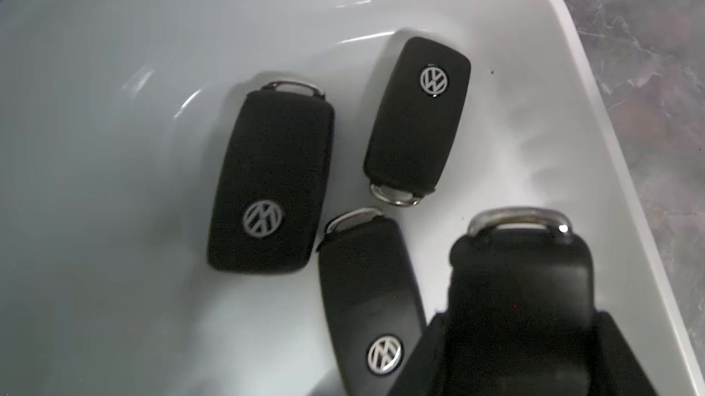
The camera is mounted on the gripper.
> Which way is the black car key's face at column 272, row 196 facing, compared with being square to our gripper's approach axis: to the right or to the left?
right
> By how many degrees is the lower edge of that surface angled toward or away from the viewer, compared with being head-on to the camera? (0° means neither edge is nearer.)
toward by 2 deg
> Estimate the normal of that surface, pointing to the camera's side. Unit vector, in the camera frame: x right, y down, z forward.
x=0.01, y=-0.02, z=-1.00
